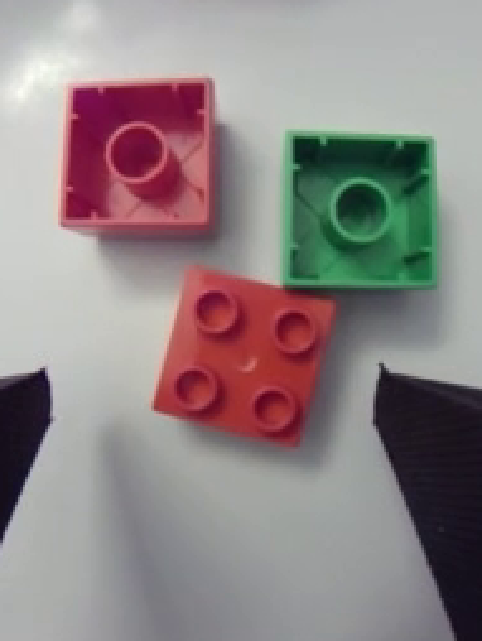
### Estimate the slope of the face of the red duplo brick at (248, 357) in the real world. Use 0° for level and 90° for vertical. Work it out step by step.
Normal (right, down, forward): (0.02, 0.05, -1.00)
Up: (-0.02, 0.02, -1.00)
Result: 3 degrees.

